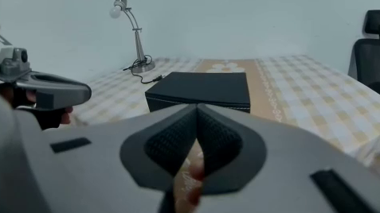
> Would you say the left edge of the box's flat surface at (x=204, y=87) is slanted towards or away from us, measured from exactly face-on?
away
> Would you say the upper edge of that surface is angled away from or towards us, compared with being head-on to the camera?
away
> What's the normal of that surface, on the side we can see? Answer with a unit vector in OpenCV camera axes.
x=-0.12, y=-0.79, z=-0.60
